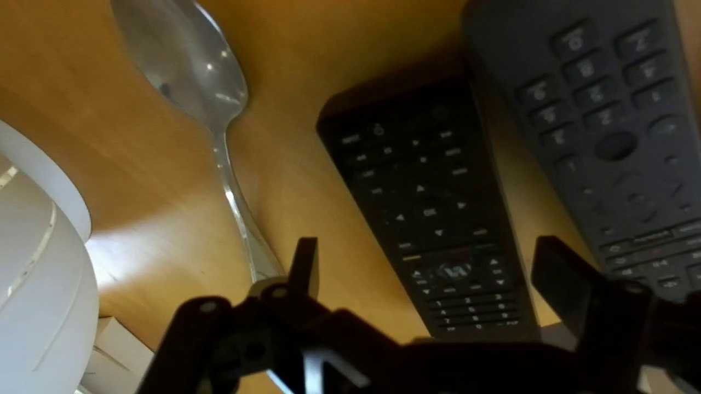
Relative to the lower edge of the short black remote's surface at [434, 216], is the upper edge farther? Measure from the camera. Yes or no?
no

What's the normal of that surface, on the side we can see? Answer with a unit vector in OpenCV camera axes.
(-0.17, 0.66, -0.73)

